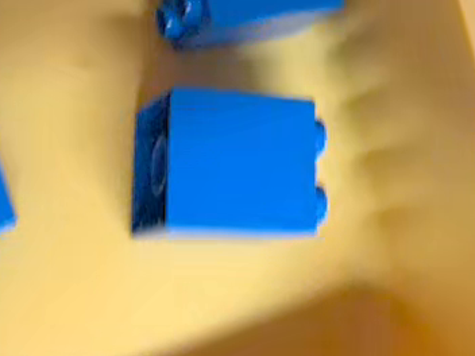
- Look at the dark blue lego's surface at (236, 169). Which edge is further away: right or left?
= The right edge.
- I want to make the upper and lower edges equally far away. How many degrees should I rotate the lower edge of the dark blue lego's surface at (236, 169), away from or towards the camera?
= Turn it away from the camera by 6°.
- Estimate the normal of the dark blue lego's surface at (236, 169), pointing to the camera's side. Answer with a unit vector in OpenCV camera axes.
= x=0.36, y=-0.08, z=-0.93
